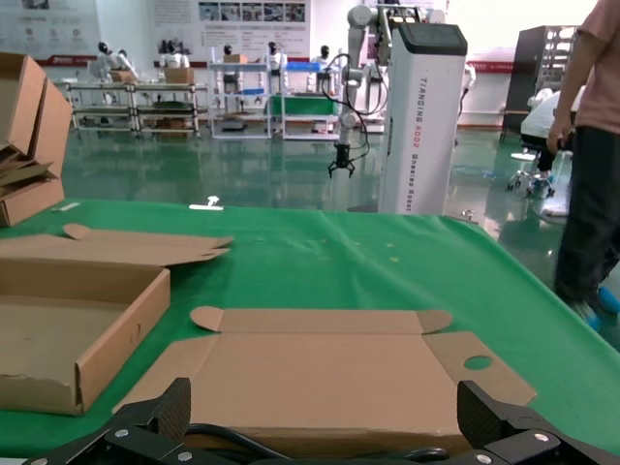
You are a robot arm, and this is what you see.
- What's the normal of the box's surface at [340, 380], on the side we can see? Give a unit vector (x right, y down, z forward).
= x=0.01, y=-0.99, z=-0.13
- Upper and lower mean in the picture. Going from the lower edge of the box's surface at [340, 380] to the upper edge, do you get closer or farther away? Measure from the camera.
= Farther away.
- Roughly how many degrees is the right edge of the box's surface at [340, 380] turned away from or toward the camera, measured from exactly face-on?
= Away from the camera by 4 degrees.
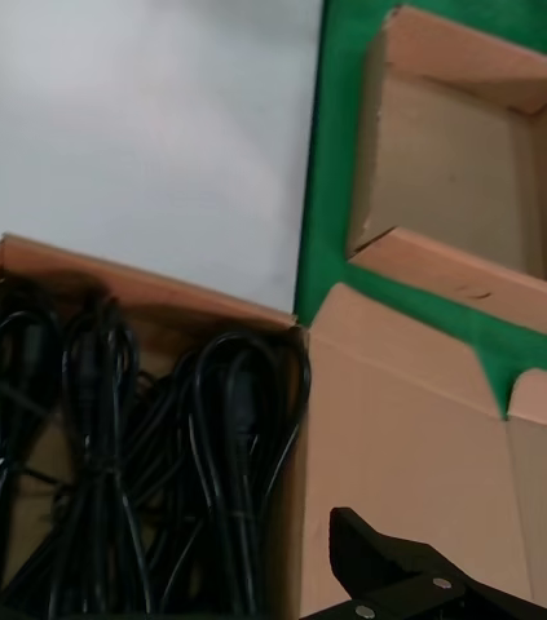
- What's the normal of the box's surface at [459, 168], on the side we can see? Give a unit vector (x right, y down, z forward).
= x=0.41, y=-0.38, z=-0.83
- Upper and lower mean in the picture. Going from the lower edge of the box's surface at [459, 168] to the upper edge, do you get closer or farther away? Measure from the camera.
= Farther away.
